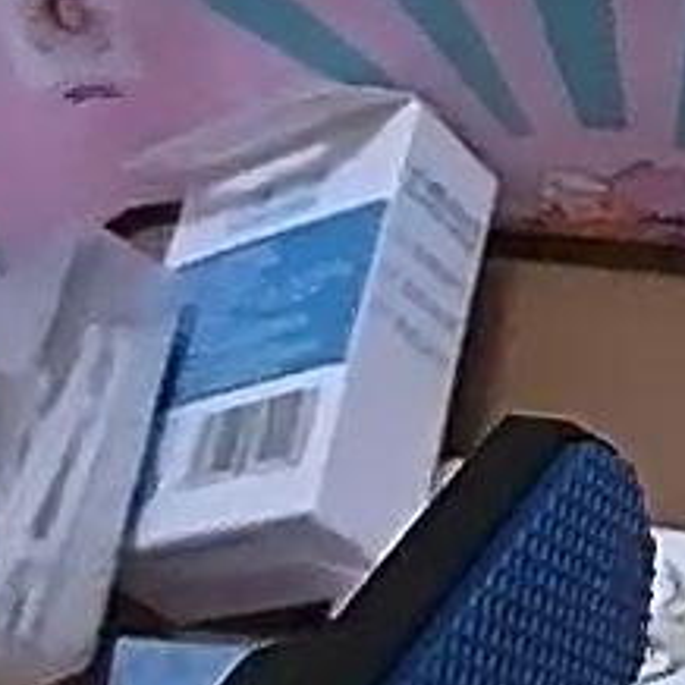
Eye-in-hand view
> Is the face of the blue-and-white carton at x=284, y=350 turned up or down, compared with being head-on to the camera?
up
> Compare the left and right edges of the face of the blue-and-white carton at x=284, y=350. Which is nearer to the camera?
the right edge
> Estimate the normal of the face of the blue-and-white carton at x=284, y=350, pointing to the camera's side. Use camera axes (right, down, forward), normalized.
(-0.65, -0.53, -0.55)
